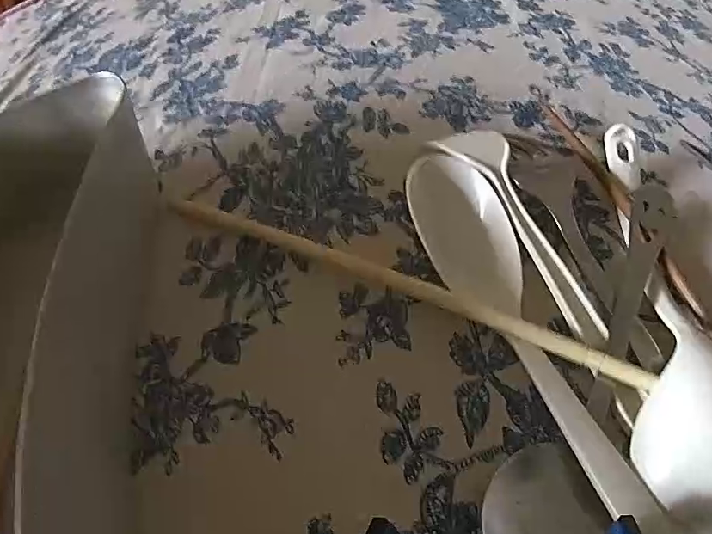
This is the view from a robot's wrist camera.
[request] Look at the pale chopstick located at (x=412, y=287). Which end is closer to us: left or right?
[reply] the right end
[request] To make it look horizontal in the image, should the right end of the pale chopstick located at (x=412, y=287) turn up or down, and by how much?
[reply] turn it 21° up
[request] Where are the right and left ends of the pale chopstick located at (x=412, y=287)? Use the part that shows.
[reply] (x=655, y=385) and (x=168, y=201)
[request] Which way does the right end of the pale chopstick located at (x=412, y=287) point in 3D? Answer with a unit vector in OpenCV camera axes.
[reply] (0.84, 0.32, -0.44)
